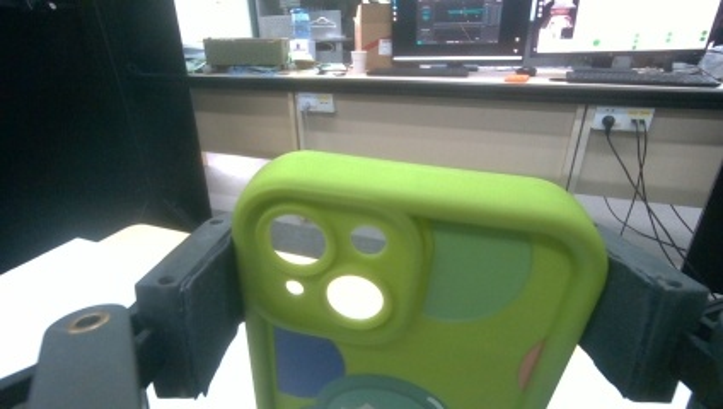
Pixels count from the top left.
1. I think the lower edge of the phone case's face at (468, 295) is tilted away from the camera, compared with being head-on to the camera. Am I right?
Yes.
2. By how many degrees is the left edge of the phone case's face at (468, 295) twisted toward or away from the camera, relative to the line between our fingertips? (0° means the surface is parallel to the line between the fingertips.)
8 degrees away.
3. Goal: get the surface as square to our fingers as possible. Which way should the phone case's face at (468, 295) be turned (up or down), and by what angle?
Turn it 4 degrees up.
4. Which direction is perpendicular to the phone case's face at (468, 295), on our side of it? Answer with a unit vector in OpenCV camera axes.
(-0.13, 0.37, -0.92)
